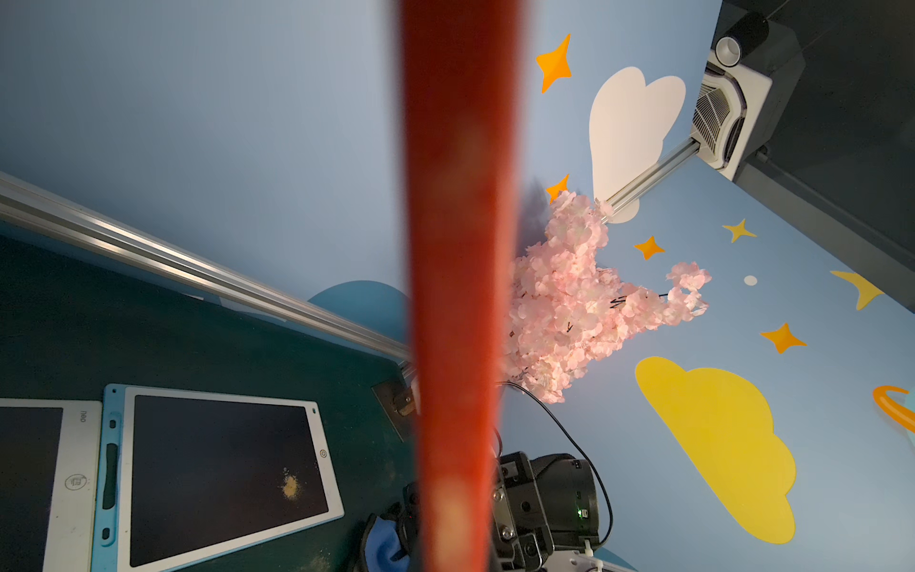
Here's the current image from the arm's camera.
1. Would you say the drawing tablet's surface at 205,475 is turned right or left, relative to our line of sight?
Right.
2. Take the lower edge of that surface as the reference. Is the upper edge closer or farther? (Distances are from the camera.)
Farther.
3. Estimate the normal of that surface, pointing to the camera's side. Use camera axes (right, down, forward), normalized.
x=0.79, y=-0.58, z=-0.19
